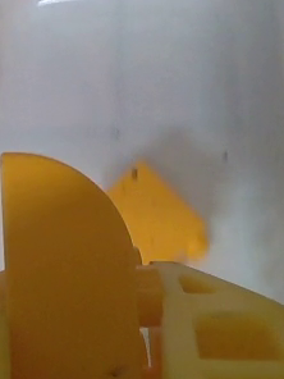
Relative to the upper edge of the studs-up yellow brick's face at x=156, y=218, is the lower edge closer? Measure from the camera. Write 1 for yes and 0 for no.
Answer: 1
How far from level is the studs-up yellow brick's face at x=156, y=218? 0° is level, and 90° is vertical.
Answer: 3 degrees
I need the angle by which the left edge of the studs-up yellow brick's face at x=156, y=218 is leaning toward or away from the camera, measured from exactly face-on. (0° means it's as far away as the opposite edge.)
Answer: 5 degrees away
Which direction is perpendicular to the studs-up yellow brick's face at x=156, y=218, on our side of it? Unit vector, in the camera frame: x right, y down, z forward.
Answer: x=-0.12, y=-0.23, z=-0.97
